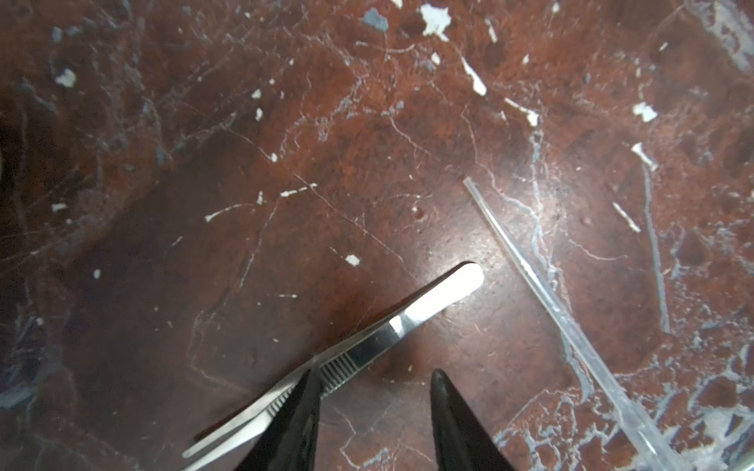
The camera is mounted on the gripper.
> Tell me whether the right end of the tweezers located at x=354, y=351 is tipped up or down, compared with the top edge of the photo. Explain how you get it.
Ends: right x=481, y=268; left x=181, y=465
Result: Up.
